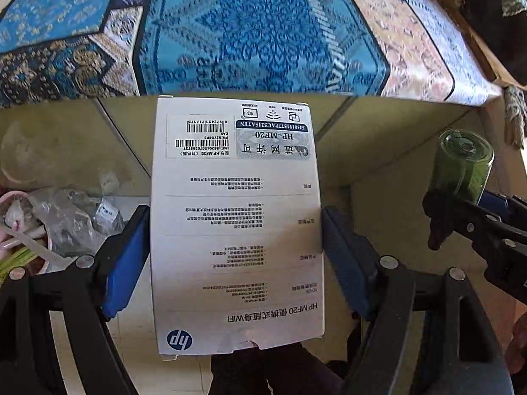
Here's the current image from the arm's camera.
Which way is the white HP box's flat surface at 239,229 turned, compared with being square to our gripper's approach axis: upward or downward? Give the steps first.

Normal (right, down, forward): (0.28, -0.12, -0.95)
Fingers: (-0.10, -0.46, 0.88)
Result: upward

